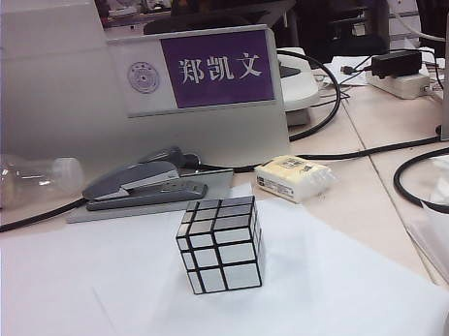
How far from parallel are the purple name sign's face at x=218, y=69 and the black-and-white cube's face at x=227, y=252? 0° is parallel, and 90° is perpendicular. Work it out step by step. Normal (right, down, forward): x=-0.10, y=0.42, z=-0.90
Other normal: x=-0.12, y=0.37, z=-0.92
Result: 3 deg.
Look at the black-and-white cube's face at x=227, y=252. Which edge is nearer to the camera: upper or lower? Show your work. Normal (right, down, forward): x=-0.12, y=0.37, z=-0.92
Result: The upper edge.
